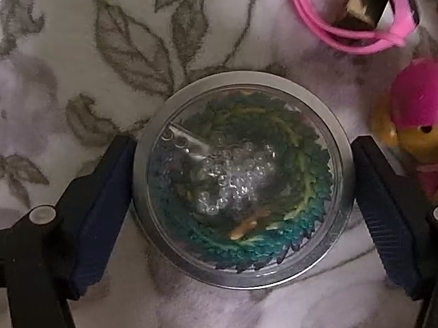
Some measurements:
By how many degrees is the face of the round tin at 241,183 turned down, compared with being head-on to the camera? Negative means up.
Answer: 0
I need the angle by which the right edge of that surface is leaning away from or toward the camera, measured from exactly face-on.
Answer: 7° away from the camera
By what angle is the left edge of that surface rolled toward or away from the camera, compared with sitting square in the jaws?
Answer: 6° toward the camera
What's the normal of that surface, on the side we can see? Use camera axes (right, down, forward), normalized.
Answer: x=0.06, y=-0.06, z=-1.00
